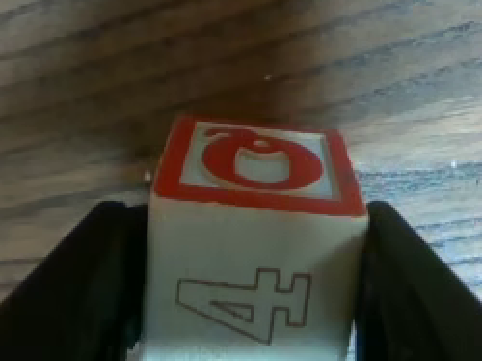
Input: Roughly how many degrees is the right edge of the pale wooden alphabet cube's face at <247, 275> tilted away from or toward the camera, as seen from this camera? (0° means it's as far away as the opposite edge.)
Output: Away from the camera by 2 degrees.
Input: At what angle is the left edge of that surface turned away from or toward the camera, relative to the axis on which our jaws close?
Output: 0 degrees.
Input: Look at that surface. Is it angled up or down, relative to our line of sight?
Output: Down.
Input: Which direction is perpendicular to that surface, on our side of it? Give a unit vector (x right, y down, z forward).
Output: (0.02, 0.34, -0.94)
